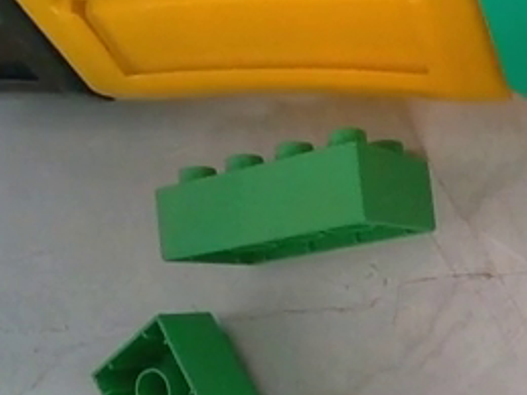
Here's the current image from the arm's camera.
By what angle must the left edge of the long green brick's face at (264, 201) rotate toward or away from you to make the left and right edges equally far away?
Turn it 42 degrees toward me.

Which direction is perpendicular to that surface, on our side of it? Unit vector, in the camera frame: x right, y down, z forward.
(-0.67, -0.10, -0.74)

